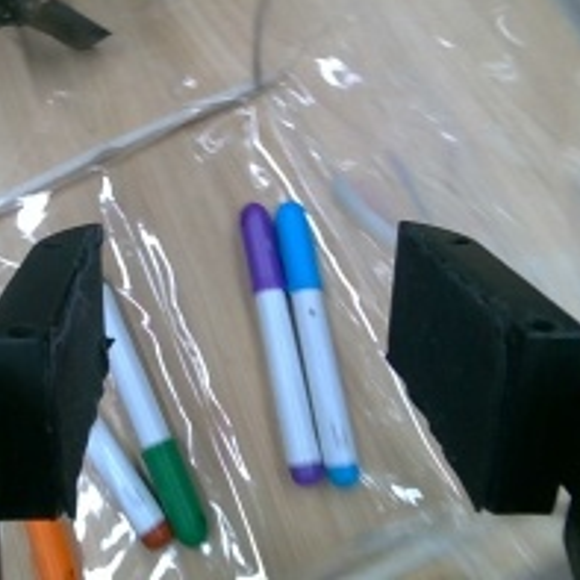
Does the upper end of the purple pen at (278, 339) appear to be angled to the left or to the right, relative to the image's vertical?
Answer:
Left.
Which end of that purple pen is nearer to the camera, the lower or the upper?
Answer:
Lower.
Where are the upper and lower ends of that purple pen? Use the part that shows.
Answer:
(251, 205) and (307, 484)
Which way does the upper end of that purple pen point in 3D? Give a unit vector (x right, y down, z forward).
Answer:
x=-0.20, y=-0.96, z=0.22
